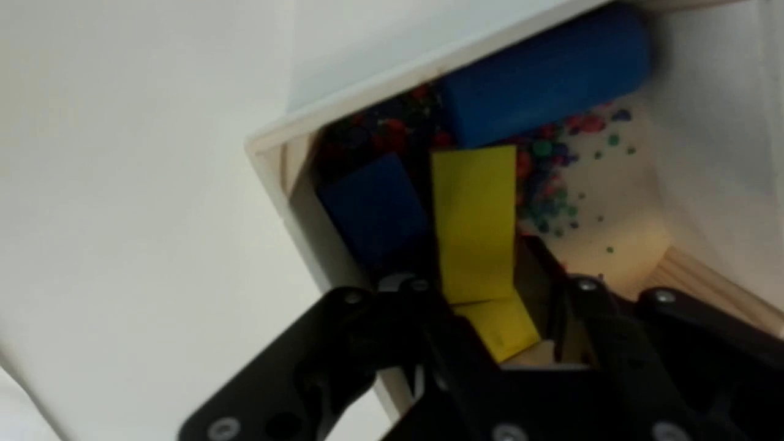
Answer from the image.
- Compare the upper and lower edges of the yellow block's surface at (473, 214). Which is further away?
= Lower
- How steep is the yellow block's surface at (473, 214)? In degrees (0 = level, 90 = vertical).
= 2 degrees
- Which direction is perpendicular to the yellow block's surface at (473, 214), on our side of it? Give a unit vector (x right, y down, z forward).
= x=0.05, y=0.34, z=-0.94
